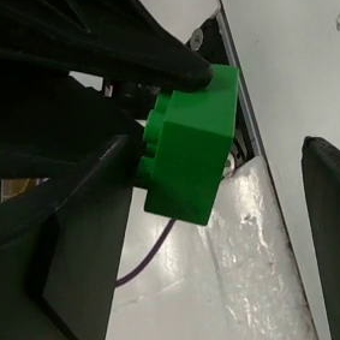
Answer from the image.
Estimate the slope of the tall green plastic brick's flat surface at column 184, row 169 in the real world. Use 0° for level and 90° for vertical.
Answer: 54°
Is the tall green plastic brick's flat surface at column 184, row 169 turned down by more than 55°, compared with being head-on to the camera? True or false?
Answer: false
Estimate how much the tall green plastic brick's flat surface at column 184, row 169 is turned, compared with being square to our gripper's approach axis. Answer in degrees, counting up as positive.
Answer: 28
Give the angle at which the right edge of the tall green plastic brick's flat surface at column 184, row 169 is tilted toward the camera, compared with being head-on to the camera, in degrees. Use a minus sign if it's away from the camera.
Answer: 14
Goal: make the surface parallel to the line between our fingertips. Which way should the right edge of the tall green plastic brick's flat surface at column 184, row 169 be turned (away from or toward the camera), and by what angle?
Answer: turn it away from the camera by 7°
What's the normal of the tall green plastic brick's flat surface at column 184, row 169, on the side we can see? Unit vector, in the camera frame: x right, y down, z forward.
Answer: x=-0.23, y=0.52, z=-0.82
